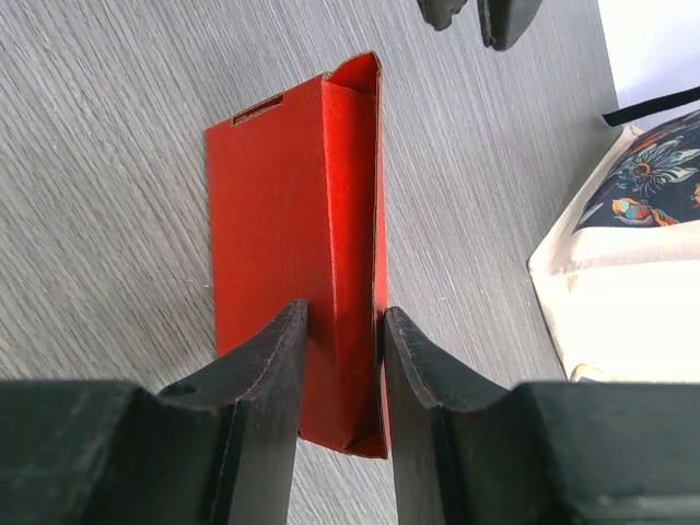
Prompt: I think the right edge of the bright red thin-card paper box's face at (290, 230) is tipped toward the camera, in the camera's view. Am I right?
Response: yes

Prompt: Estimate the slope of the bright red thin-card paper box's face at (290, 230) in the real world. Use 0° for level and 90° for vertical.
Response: 83°

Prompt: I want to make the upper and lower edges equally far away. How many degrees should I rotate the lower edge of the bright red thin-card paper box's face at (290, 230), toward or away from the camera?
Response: turn it toward the camera by 1°

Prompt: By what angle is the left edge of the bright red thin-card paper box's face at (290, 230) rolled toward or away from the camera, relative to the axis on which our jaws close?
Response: away from the camera by 43°

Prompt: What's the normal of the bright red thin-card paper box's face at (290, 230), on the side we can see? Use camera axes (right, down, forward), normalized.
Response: x=-0.69, y=0.06, z=-0.72

